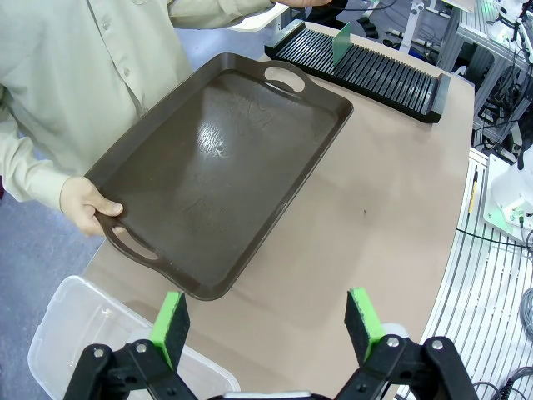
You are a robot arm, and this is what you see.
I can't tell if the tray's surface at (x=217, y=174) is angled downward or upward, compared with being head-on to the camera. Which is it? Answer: Upward.
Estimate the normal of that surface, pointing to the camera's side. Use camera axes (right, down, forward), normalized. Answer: [-0.04, -0.46, -0.89]
